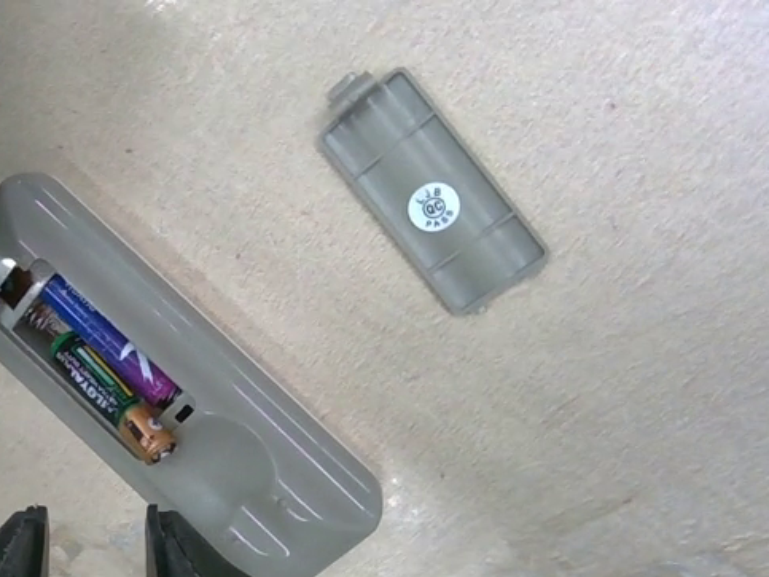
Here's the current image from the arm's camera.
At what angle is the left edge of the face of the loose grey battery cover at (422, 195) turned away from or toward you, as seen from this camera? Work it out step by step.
Normal (right, down, forward): x=0.05, y=0.17, z=-0.98
Result: 6 degrees toward me
